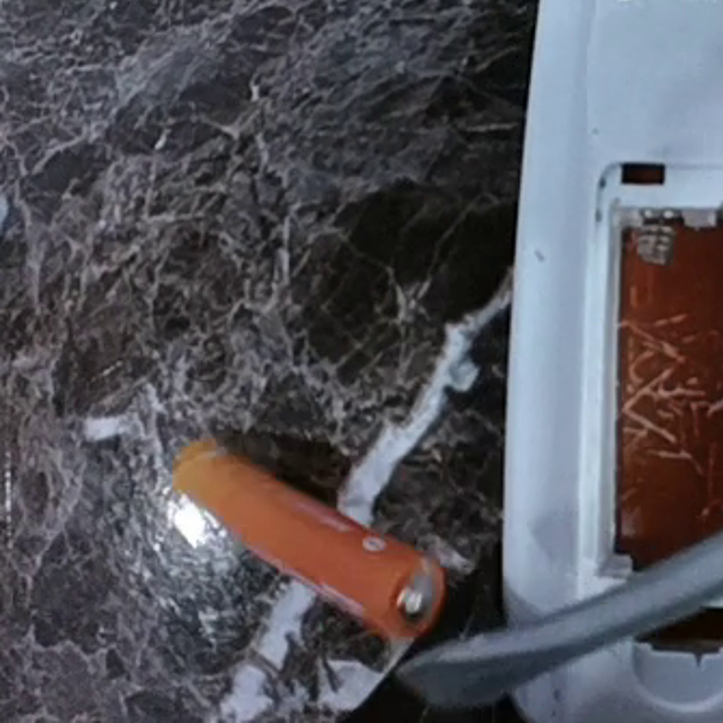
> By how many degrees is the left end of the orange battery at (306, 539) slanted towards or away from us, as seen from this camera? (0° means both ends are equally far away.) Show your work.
Ends: left (180, 455); right (438, 612)
Axis, right to left (right, down, forward): x=-0.72, y=-0.28, z=0.63
Result: Away by 39°
